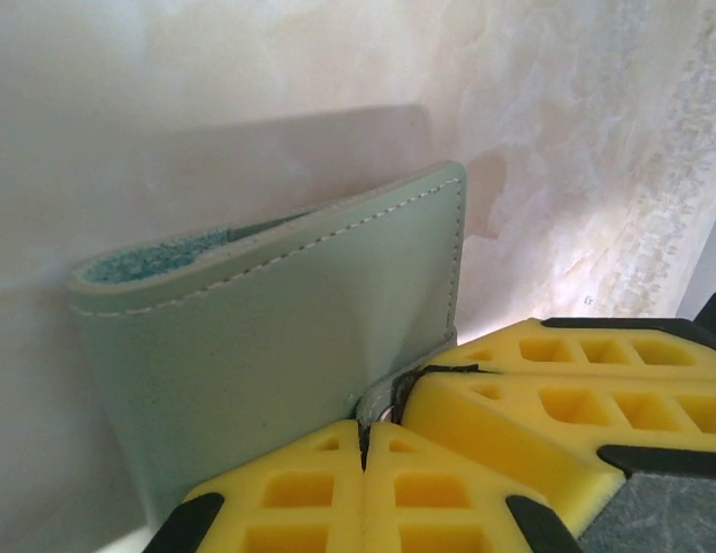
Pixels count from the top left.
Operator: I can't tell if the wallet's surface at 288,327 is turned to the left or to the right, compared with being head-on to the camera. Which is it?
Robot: to the right
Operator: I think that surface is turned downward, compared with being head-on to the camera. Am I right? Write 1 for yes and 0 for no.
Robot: 1
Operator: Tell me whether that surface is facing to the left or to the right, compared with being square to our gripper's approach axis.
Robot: to the right
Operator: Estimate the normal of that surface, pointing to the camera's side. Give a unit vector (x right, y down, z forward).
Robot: (0.68, 0.30, -0.67)
